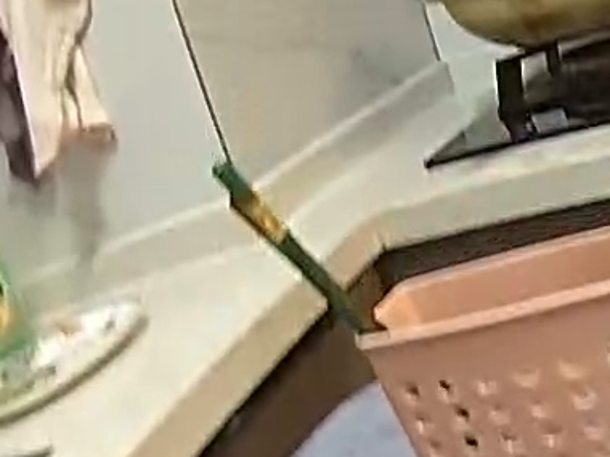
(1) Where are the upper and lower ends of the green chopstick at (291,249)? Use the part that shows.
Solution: (213,165) and (371,332)
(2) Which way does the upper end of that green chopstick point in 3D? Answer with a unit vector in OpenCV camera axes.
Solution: x=-0.64, y=-0.67, z=-0.37
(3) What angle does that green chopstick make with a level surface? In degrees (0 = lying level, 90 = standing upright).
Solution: 69°
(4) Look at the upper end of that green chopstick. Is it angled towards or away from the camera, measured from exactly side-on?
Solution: towards the camera
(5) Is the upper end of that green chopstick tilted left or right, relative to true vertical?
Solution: left
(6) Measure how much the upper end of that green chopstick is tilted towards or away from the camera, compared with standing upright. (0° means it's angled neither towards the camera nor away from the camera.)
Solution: 12° towards the camera
